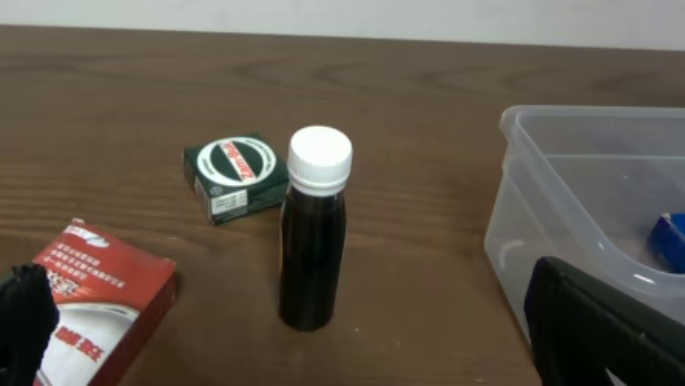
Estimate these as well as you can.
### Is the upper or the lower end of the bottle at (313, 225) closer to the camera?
The upper end

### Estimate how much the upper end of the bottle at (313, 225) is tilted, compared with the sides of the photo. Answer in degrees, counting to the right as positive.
3

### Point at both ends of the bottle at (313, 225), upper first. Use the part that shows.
(318, 126) and (308, 331)

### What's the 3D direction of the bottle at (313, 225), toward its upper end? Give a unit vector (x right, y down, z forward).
[0.07, -0.83, -0.55]

